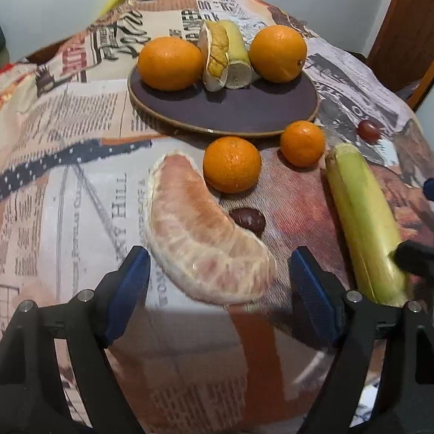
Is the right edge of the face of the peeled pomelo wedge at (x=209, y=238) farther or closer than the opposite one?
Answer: Farther.
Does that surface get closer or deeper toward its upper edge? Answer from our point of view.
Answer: Deeper.
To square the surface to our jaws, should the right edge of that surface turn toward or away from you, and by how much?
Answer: Turn it 15° toward me.
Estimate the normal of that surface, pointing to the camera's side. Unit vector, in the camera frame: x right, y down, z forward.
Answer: (0.26, -0.56, -0.79)
